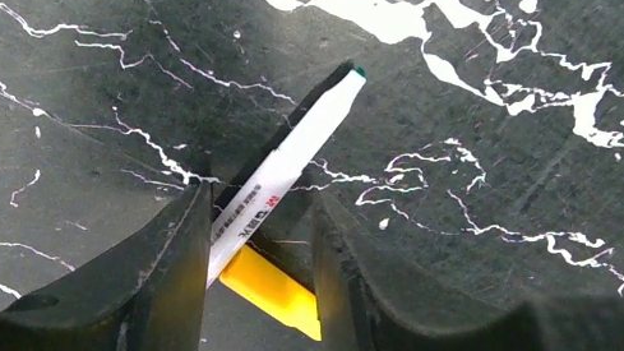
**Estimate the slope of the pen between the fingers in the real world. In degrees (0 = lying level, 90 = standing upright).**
3°

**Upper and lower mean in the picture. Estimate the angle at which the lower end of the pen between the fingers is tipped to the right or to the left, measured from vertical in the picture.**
39° left

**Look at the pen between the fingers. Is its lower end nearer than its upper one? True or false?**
false

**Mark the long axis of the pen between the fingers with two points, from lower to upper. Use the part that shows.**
(x=196, y=275) and (x=361, y=70)

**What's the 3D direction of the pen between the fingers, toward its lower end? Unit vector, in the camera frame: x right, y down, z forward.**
(-0.62, 0.75, 0.22)

